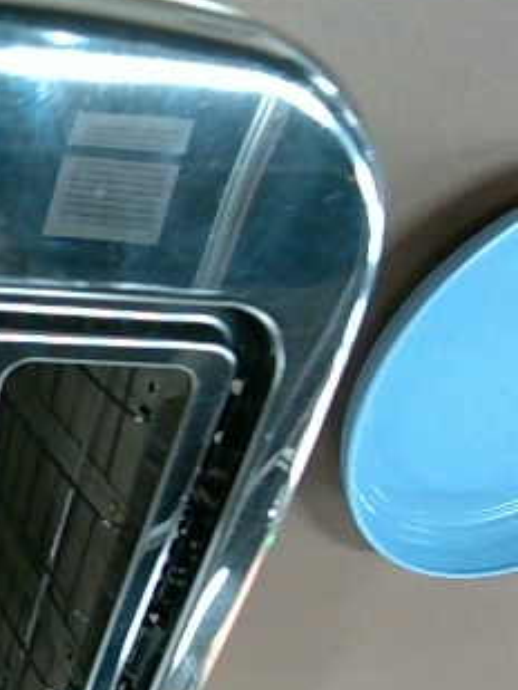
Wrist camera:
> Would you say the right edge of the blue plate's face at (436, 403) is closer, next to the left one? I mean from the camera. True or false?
false
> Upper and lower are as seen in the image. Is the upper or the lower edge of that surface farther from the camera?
lower
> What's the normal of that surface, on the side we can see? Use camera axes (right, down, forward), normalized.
(0.55, 0.41, -0.73)
